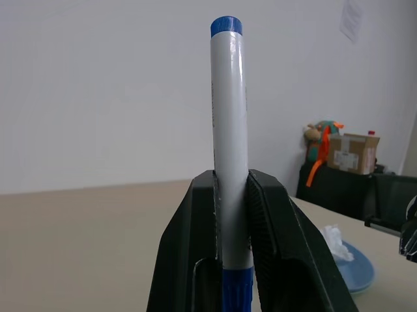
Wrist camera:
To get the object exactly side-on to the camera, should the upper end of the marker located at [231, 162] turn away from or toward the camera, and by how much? turn it toward the camera by 4 degrees
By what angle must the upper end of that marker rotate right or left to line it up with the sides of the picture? turn it right by 3 degrees
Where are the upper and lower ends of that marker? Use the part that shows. [224, 16] and [238, 311]
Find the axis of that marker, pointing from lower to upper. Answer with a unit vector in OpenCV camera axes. x=-0.04, y=-1.00, z=0.09
